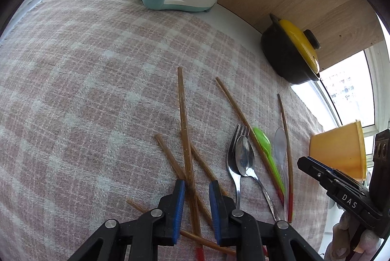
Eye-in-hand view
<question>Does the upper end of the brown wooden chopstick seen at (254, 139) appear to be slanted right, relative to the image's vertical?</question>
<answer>No</answer>
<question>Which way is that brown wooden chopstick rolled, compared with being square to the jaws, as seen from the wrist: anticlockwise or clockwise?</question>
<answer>Anticlockwise</answer>
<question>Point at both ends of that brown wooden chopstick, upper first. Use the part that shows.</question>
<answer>(216, 77) and (284, 204)</answer>
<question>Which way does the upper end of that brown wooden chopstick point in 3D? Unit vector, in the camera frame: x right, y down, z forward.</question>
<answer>[-0.54, -0.84, -0.04]</answer>
